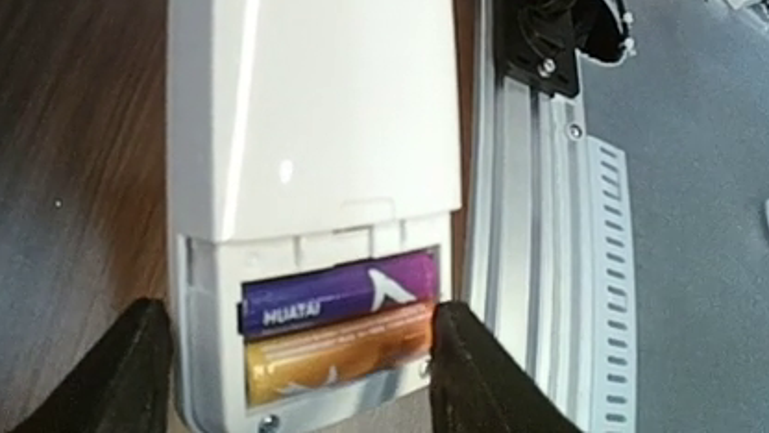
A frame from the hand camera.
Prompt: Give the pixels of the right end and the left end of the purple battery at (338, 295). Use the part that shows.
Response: (438, 273) and (237, 312)

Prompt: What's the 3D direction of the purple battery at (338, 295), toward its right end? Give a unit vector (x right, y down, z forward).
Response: (0.73, -0.08, 0.68)

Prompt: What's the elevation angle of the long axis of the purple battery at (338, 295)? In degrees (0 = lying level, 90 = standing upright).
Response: 10°

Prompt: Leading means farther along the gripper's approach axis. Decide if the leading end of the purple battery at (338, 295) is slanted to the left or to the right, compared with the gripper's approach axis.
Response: right

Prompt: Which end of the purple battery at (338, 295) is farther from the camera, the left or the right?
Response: right

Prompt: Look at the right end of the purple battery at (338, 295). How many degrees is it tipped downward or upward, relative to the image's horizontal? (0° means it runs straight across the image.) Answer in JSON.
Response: {"direction": "up", "degrees": 11}

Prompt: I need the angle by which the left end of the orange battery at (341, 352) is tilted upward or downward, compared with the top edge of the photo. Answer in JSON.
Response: {"direction": "down", "degrees": 15}

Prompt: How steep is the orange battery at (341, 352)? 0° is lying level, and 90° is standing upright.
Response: 9°

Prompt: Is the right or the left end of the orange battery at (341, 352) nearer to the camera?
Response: left

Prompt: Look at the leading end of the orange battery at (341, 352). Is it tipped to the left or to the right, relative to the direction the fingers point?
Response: right

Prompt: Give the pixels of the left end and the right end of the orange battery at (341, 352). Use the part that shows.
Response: (242, 376) and (439, 323)

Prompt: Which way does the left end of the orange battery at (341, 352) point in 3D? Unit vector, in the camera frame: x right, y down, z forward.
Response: (-0.73, 0.10, -0.68)

